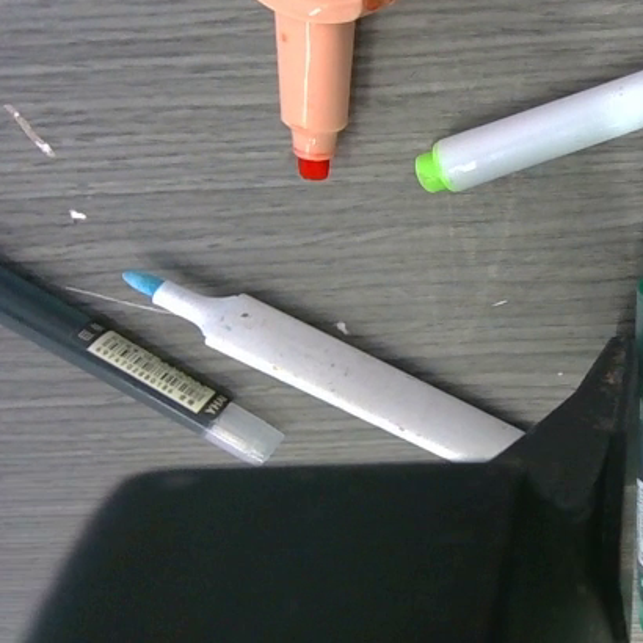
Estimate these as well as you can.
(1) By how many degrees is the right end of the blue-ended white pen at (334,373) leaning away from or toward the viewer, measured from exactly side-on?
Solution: 6° toward
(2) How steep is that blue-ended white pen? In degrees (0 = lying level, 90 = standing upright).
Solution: 1°
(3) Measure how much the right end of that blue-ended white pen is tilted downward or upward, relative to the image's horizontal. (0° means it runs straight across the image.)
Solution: 26° down
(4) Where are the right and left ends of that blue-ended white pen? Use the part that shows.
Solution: (508,458) and (126,270)
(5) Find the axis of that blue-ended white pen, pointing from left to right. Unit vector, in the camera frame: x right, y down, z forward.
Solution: [0.86, 0.49, -0.15]
